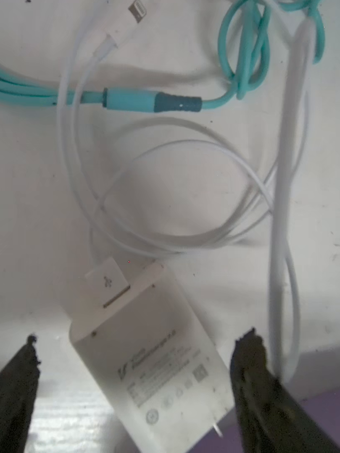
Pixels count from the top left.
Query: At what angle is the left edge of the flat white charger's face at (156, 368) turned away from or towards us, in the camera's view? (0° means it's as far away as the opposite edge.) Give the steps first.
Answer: Normal (right, down, forward): (0.37, 0.05, -0.93)
Result: 21° towards
